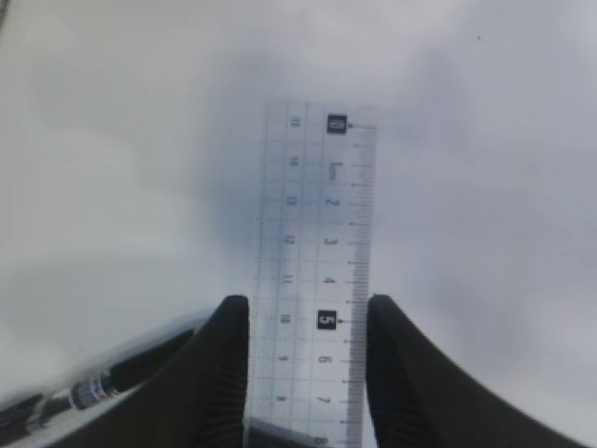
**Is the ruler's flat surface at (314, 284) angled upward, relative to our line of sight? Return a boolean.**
False

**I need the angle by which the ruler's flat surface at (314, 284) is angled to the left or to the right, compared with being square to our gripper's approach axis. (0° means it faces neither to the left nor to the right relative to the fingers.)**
Left by 1 degree

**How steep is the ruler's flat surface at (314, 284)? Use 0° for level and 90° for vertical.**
7 degrees

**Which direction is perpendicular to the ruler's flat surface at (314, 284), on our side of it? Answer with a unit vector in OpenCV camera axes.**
x=-0.02, y=0.11, z=-0.99

